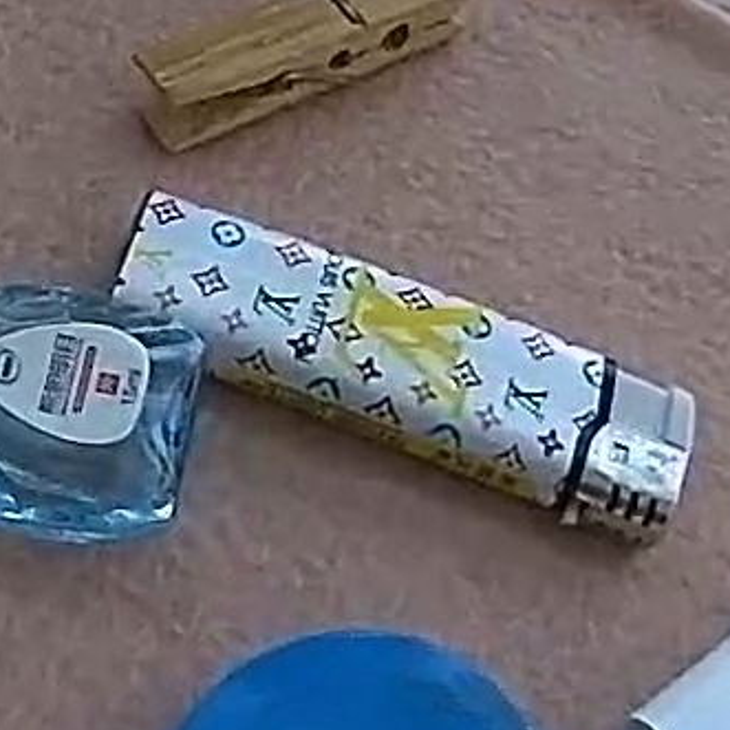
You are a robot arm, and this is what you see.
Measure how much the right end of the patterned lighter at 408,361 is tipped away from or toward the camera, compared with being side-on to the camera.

4° away

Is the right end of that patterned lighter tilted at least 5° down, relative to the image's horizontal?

yep

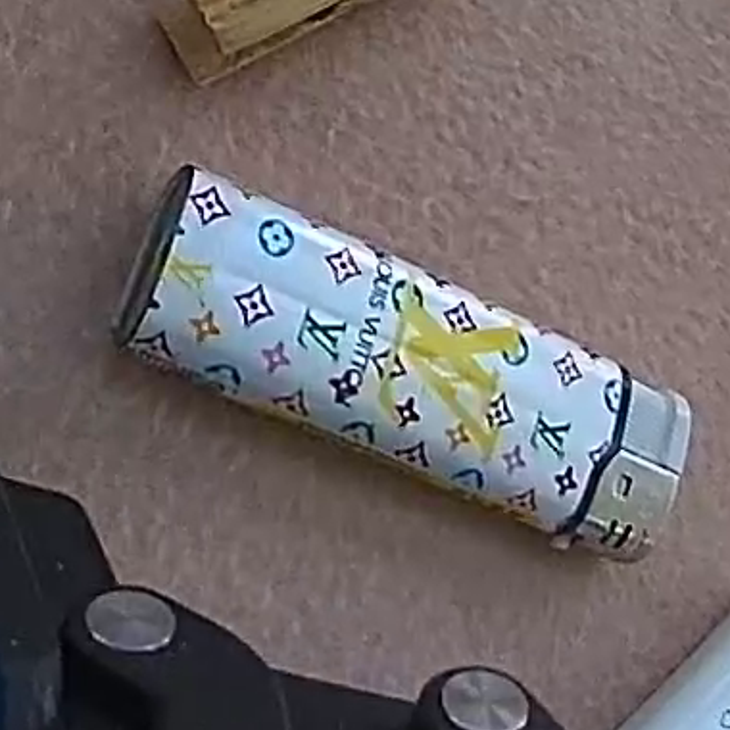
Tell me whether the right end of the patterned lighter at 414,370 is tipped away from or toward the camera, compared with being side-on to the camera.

away

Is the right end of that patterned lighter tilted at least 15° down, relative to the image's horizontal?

yep

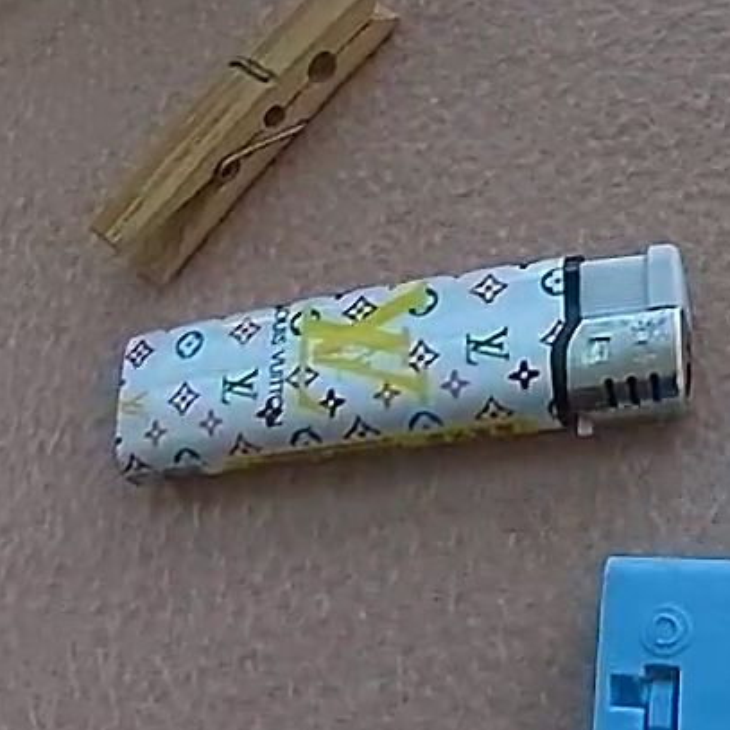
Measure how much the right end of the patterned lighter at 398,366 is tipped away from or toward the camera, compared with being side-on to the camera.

19° toward

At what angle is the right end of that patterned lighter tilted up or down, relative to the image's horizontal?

9° up

